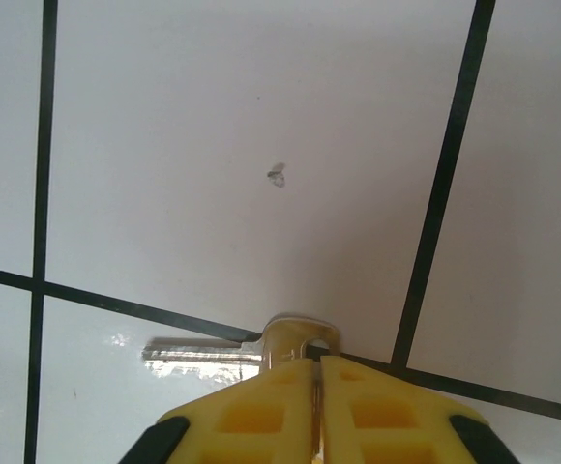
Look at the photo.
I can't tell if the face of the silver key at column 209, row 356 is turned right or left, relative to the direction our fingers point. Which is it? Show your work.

Normal (right, down, forward): [-0.23, 0.17, -0.96]
Fingers: [0.07, -0.44, 0.90]
Result: left

